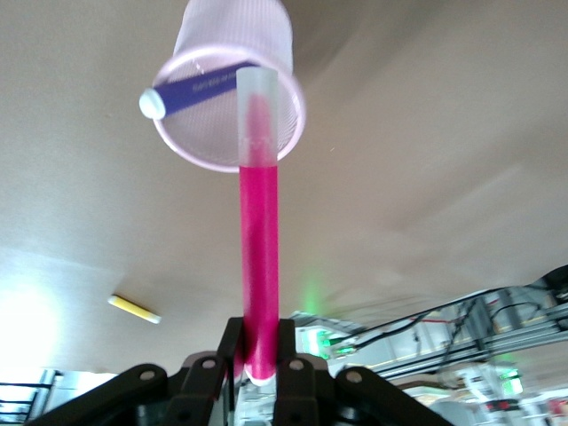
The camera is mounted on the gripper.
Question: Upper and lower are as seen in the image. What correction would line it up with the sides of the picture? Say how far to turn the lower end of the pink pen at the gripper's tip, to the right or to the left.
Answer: Turn it 1° left.

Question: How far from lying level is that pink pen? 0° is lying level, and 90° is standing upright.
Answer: 42°.

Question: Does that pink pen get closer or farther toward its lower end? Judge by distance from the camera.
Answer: Farther.

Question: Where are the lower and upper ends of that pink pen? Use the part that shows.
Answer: <261, 384> and <257, 68>

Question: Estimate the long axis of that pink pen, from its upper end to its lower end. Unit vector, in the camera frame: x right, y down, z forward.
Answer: [0.00, 0.98, 0.20]

